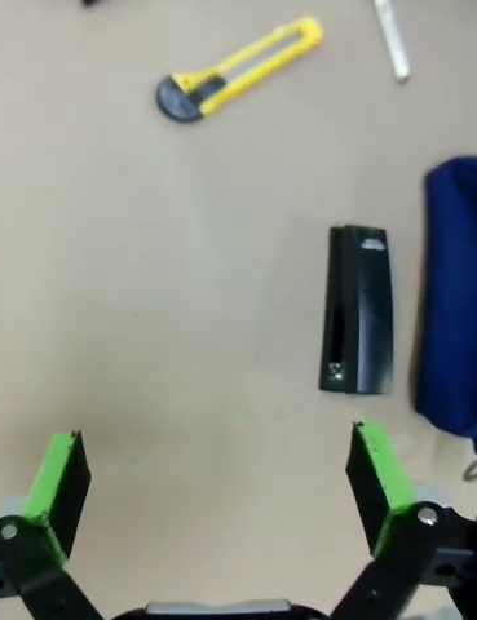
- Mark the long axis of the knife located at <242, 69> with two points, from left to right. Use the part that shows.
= <164, 116> and <322, 26>
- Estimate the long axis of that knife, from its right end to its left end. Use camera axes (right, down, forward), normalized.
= x=-0.76, y=0.61, z=-0.22
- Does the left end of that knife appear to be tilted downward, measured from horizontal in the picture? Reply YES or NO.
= YES
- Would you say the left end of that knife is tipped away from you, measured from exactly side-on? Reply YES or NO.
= NO
